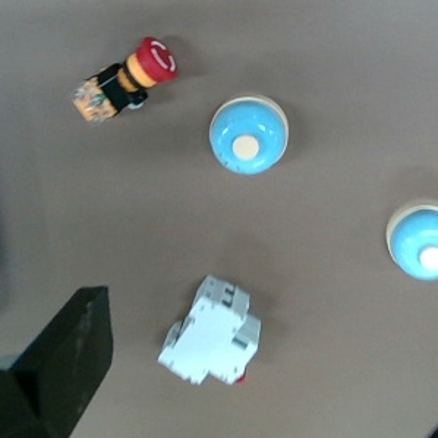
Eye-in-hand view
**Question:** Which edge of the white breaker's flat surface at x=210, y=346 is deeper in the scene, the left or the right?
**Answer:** left

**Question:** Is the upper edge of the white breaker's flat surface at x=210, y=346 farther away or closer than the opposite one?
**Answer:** closer

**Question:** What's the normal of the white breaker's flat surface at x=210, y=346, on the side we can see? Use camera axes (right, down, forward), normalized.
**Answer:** x=-0.14, y=0.39, z=-0.91

